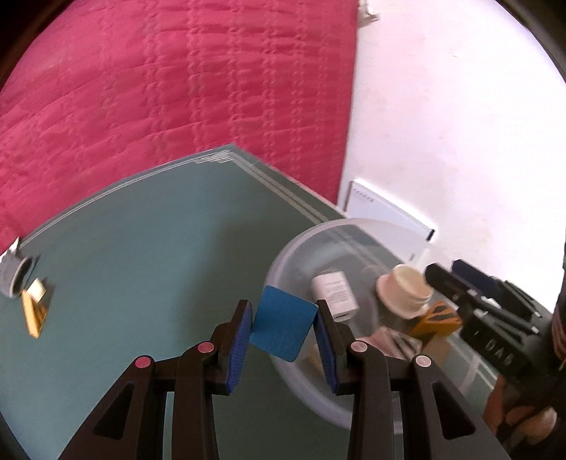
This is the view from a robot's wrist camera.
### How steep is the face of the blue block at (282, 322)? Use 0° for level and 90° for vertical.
50 deg

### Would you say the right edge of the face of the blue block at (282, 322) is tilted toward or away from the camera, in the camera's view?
toward

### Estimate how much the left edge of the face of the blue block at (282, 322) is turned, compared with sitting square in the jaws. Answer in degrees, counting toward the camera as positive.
-18

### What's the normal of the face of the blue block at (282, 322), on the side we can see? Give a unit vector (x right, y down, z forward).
x=-0.30, y=-0.04, z=-0.95

